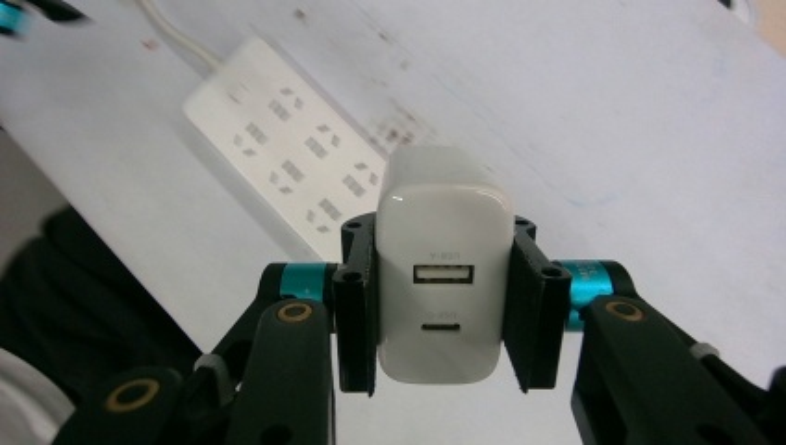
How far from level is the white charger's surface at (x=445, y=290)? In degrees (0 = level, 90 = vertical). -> 21 degrees
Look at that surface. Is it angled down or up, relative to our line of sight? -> down
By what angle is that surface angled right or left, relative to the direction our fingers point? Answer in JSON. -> {"direction": "left", "degrees": 1}
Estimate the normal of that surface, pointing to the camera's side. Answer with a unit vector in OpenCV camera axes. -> (-0.01, 0.29, -0.96)
